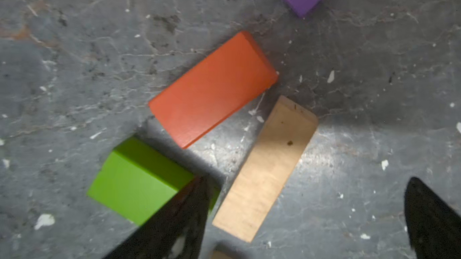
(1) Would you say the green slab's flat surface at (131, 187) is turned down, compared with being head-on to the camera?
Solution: yes
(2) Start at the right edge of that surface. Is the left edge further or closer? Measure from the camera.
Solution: further
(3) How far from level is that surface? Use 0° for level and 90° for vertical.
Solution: 1°
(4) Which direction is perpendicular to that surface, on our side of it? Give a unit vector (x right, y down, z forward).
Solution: x=-0.25, y=0.40, z=-0.88
